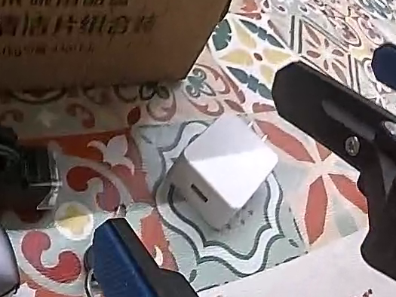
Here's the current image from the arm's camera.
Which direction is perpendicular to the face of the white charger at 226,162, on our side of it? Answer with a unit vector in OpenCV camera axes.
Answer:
(0.42, -0.56, -0.72)
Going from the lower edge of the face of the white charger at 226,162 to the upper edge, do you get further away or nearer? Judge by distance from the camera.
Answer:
Further away.
